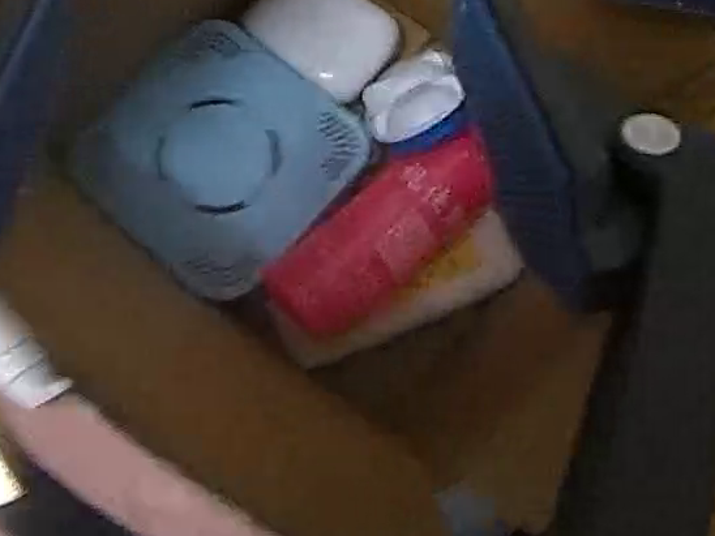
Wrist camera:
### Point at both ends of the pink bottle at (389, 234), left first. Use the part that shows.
(285, 316) and (489, 147)

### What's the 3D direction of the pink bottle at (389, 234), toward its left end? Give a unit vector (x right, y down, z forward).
x=-0.75, y=0.65, z=-0.12

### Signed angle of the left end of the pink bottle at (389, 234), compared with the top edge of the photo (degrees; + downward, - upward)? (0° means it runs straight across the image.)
40

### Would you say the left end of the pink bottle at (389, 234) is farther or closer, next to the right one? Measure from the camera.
Closer.

